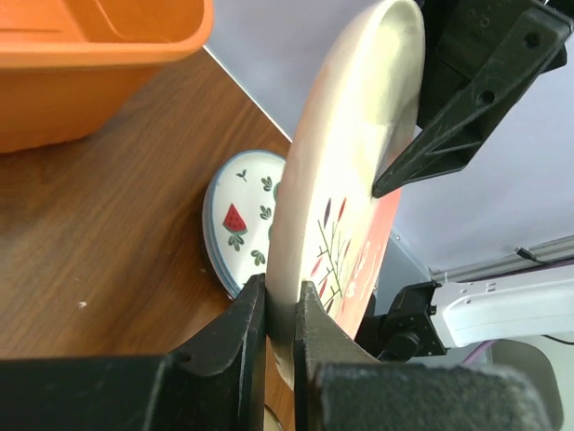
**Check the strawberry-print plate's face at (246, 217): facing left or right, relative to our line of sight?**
right

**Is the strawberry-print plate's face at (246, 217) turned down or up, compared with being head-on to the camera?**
up

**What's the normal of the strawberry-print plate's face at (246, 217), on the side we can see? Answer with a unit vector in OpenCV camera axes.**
(0.74, -0.29, -0.61)

